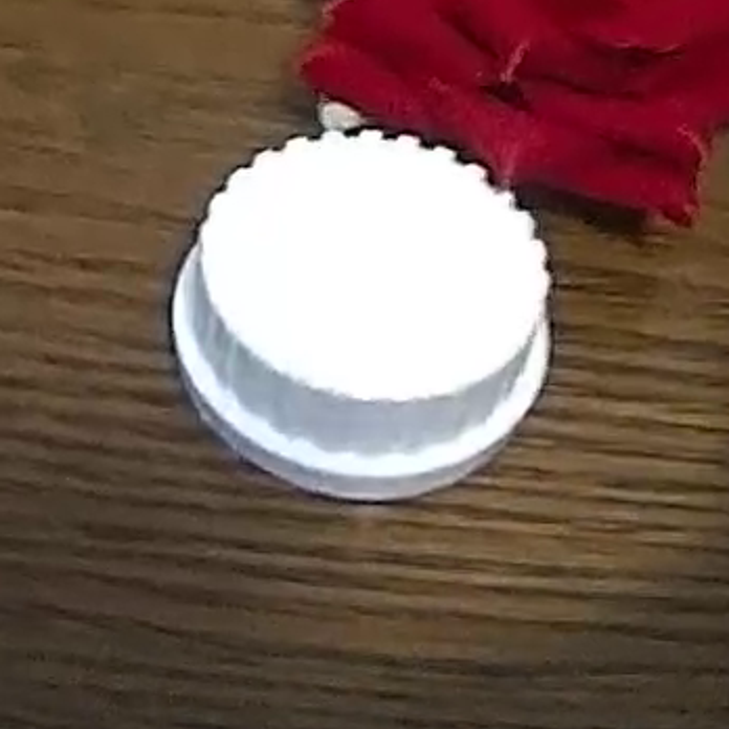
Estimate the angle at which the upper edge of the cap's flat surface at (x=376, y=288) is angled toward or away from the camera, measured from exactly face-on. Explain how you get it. Normal (right, down, forward): x=0.11, y=-0.57, z=-0.81
Result: 38 degrees away from the camera
